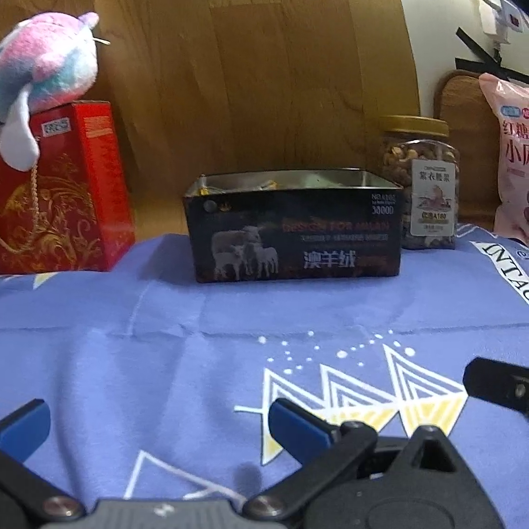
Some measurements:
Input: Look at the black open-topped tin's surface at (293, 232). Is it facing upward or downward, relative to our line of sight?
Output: Downward
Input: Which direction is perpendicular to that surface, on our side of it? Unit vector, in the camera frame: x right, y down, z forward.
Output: (0.04, 0.38, -0.92)
